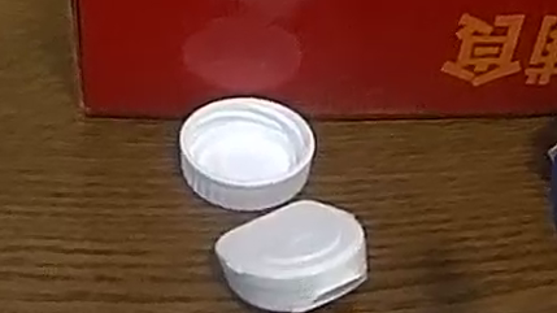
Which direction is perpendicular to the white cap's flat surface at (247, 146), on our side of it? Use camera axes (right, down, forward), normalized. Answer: [0.09, -0.68, -0.73]
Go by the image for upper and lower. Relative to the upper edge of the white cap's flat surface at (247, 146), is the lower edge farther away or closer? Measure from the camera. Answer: closer
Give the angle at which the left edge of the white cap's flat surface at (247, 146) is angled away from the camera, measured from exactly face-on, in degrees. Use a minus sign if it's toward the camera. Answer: -5
